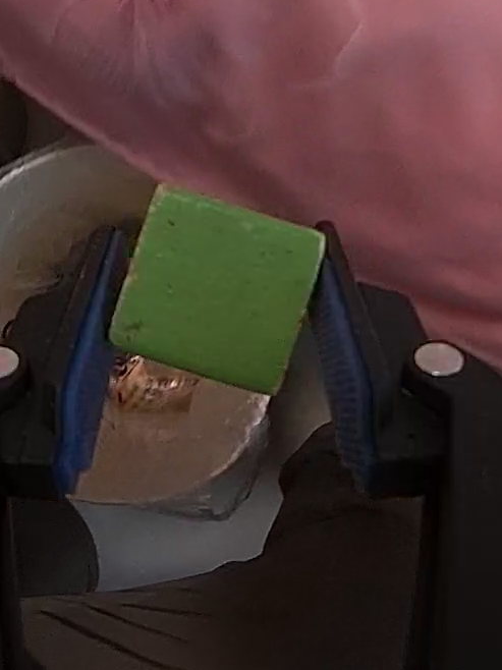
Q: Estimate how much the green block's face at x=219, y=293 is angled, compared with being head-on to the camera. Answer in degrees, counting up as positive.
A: -5
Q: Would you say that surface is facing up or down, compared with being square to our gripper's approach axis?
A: up
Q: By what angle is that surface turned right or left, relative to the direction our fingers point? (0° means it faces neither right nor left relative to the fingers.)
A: 2 degrees left
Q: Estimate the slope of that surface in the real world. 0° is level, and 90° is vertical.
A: 5 degrees
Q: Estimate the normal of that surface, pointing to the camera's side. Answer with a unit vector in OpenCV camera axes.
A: [0.04, 0.15, -0.99]
